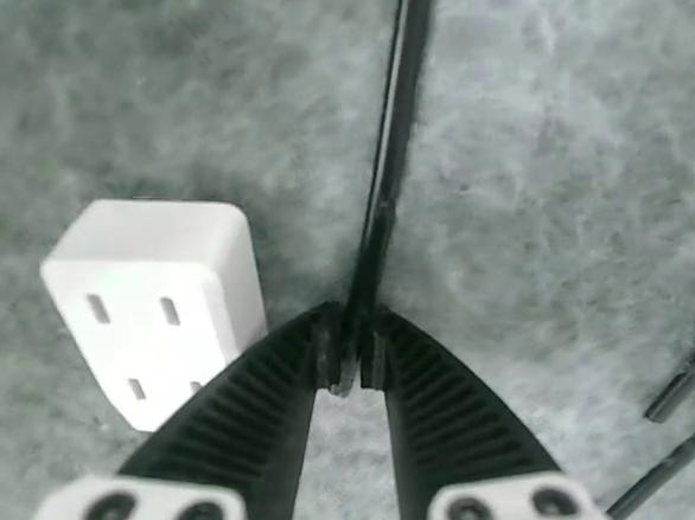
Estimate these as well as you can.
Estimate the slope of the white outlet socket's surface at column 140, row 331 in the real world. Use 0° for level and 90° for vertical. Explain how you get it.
Normal (right, down, forward): x=-0.10, y=0.60, z=-0.80
Up: x=-0.07, y=0.55, z=-0.83
Result: 4 degrees
